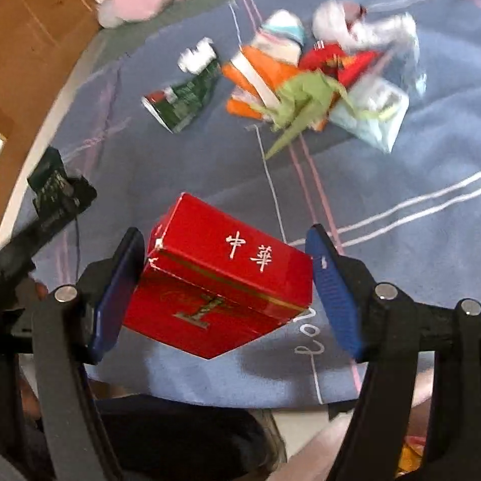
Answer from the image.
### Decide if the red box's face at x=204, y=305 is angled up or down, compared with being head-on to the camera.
down

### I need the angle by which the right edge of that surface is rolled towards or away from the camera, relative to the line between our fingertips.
towards the camera by 7°

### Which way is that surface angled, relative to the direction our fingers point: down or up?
down

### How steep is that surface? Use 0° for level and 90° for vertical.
68°

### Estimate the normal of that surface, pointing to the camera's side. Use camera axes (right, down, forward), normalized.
x=-0.09, y=0.72, z=-0.68

